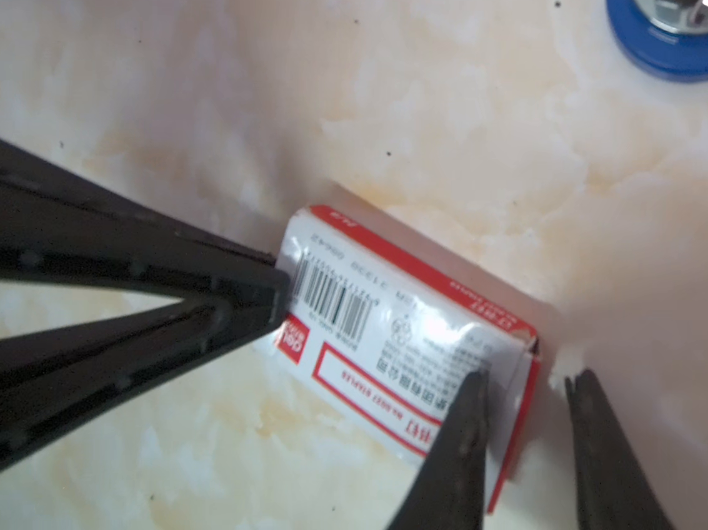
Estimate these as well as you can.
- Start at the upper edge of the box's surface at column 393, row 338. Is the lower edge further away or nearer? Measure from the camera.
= further away
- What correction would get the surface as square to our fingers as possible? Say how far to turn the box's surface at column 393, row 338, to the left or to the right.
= turn it 20° to the right
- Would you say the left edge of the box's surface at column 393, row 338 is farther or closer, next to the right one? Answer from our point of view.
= farther
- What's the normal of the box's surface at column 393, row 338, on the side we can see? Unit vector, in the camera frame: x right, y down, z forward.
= x=-0.63, y=0.18, z=-0.75
